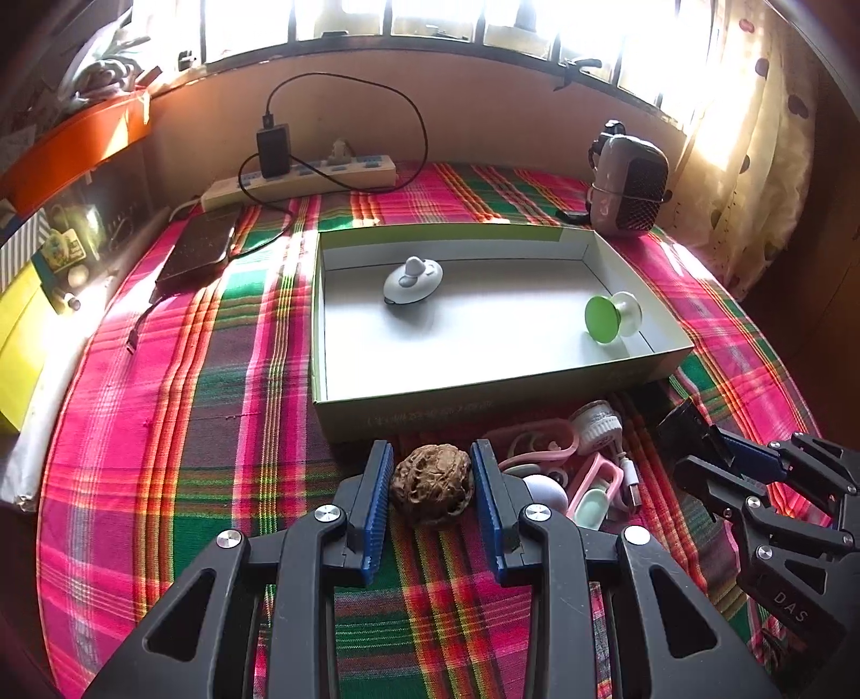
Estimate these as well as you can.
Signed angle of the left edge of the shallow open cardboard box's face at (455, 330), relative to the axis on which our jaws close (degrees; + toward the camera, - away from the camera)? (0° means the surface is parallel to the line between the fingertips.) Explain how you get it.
Normal (right, down, forward): (0.09, -0.65, -0.76)
Line between the fingertips: (1.00, 0.01, 0.01)
Result: 4
